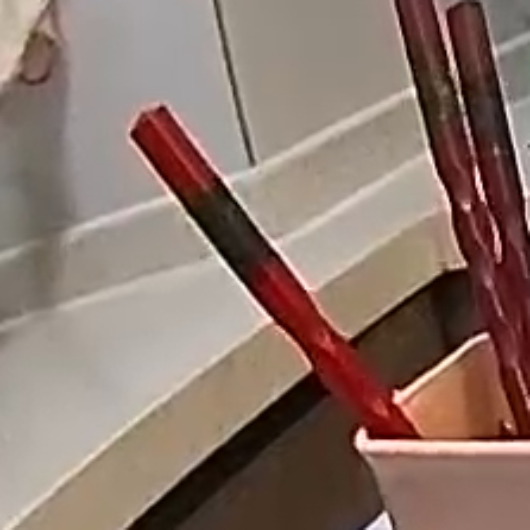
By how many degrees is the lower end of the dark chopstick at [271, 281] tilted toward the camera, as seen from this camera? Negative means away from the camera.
-4
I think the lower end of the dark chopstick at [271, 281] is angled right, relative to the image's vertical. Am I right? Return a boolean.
true
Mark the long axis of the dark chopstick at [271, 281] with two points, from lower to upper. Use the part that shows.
[407, 447] and [143, 113]
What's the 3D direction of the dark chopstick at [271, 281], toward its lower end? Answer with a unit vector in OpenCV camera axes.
[0.65, 0.76, 0.05]
